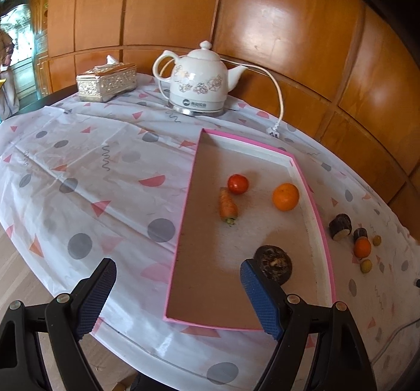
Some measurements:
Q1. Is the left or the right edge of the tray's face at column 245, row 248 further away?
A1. Right.

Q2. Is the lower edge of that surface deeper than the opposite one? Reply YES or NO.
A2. NO

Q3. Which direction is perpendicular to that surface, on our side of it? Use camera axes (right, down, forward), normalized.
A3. (0.24, -0.66, -0.71)

